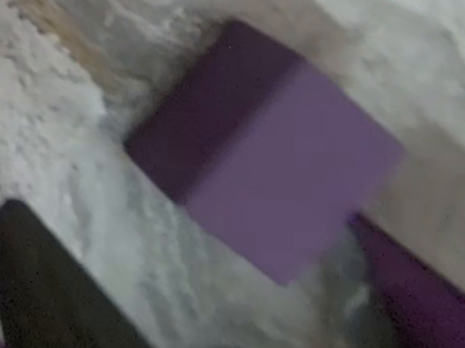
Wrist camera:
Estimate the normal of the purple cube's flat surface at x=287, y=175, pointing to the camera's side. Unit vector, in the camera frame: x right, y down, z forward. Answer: [0.57, 0.52, -0.64]
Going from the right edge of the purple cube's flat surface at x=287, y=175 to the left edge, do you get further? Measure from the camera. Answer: No.
